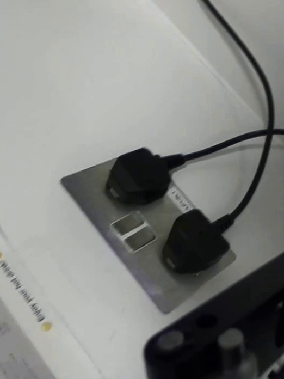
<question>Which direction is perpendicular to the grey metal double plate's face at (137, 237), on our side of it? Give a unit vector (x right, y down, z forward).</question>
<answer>(0.19, -0.55, -0.81)</answer>
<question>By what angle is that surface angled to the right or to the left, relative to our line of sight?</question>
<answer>11 degrees to the right</answer>
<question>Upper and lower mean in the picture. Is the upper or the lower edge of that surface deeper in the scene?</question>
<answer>The upper edge</answer>
